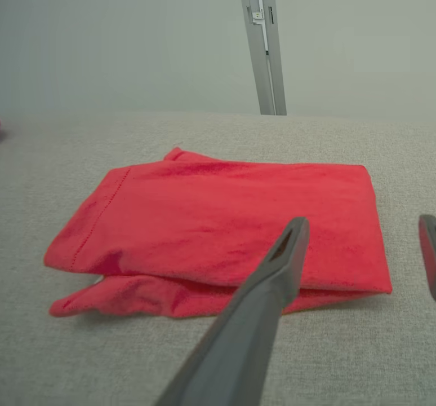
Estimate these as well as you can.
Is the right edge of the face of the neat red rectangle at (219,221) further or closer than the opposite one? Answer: closer
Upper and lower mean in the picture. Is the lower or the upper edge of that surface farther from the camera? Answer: upper
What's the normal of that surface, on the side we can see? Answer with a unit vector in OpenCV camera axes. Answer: [-0.21, -0.71, -0.67]
